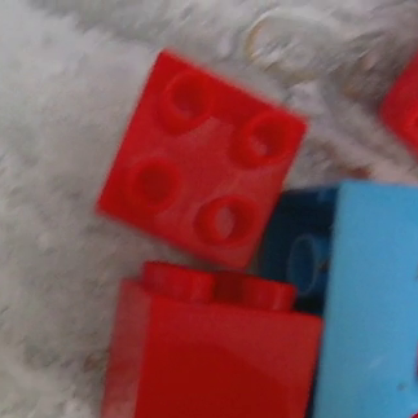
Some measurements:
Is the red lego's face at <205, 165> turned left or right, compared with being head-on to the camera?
right
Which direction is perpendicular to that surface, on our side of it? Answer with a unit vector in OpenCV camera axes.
(0.23, -0.02, -0.97)
